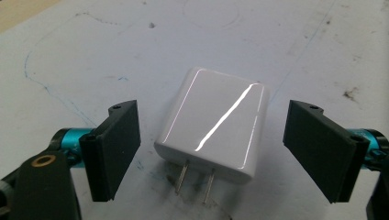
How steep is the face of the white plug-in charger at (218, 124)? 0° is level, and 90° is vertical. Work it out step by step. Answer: Normal (right, down, forward): (0.00, -0.49, -0.87)
Up: (0.00, -0.50, -0.86)
Result: 1°
